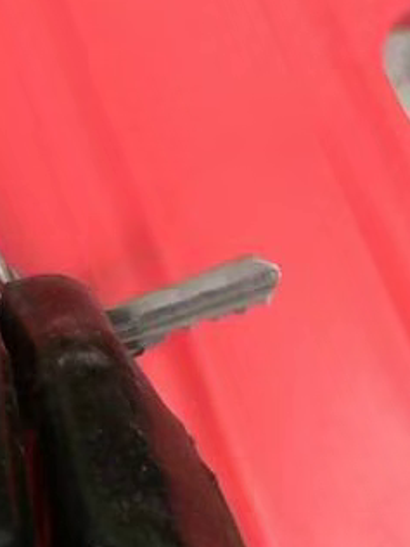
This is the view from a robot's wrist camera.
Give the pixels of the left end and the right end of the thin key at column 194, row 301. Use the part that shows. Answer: column 114, row 330 and column 280, row 270
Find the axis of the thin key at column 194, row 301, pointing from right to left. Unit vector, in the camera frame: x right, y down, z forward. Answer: (-0.91, 0.35, -0.22)
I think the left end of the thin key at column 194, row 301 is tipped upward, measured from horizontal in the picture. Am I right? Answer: No
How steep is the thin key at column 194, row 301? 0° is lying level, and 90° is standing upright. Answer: 5°
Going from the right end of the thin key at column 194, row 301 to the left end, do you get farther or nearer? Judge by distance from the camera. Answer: Nearer
